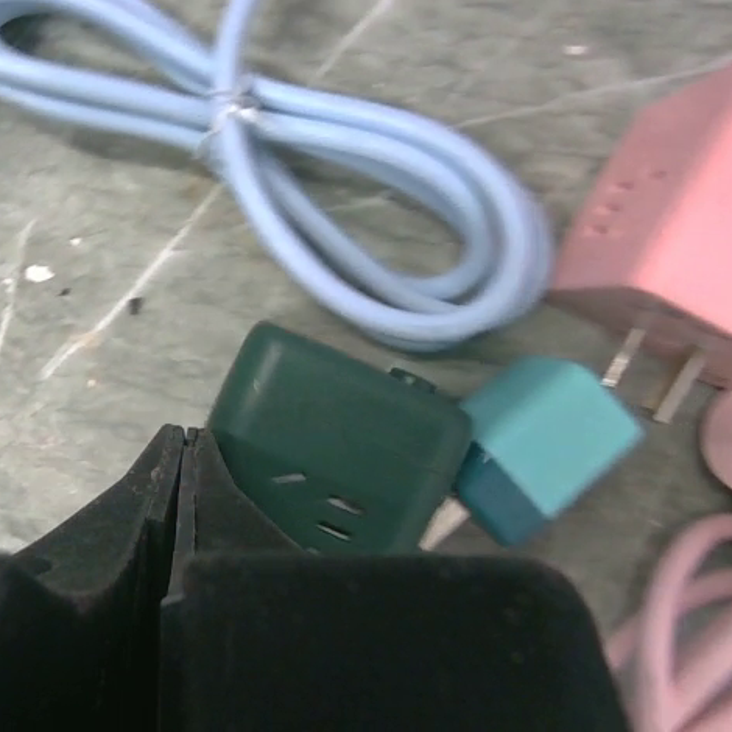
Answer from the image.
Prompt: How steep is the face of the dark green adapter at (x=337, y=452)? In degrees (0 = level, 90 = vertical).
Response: 3°

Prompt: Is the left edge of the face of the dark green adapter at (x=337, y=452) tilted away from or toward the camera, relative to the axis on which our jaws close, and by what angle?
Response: away by 2°

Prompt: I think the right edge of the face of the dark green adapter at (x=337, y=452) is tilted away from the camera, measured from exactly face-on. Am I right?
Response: yes

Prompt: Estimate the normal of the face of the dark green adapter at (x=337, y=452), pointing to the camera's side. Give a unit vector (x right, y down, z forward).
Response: (0.19, 0.06, -0.98)

